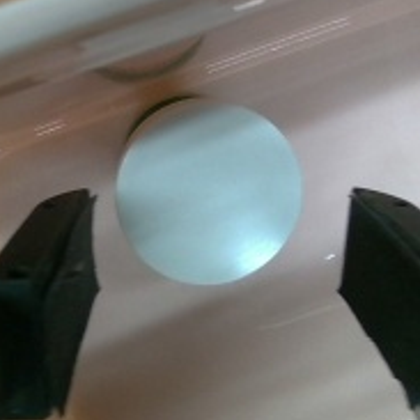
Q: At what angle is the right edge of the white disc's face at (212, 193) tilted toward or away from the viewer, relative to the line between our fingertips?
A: 4° away
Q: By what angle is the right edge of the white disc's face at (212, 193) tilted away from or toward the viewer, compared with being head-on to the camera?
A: 8° away
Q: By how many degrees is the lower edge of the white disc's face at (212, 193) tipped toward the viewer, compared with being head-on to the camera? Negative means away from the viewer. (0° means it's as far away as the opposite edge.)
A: -10
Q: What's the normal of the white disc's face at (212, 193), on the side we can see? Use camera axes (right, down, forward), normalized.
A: x=0.14, y=0.20, z=-0.97
